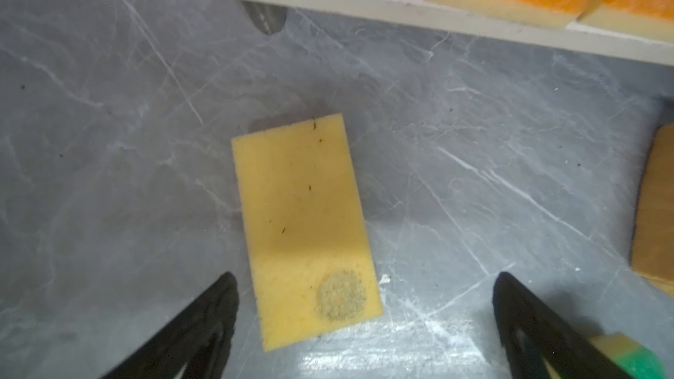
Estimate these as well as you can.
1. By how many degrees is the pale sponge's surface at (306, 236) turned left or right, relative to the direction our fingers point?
Right by 5 deg
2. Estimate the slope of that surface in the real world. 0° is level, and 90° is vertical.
1 deg
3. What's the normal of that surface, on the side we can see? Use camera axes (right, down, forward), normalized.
[-0.03, 0.04, -1.00]
